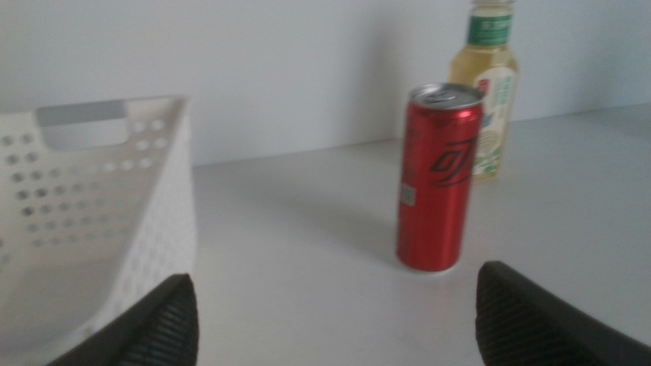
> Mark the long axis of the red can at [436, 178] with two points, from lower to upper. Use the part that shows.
[427, 271] and [445, 83]
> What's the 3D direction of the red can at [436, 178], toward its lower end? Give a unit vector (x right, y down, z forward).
x=0.04, y=0.86, z=0.51
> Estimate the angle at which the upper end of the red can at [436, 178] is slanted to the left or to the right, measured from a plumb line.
2° to the right
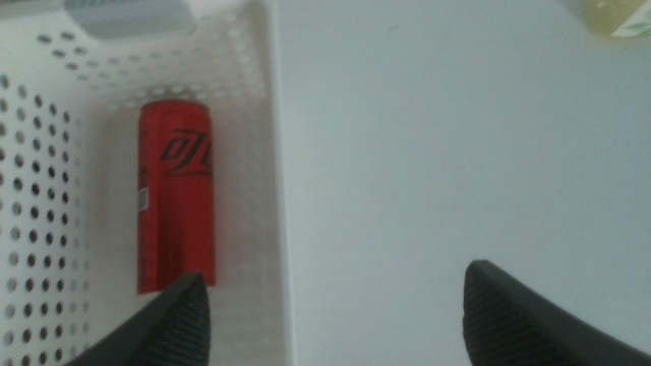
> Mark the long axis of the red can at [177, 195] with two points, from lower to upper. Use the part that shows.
[178, 290] and [176, 100]
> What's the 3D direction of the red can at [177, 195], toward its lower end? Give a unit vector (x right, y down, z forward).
x=0.07, y=0.98, z=-0.18
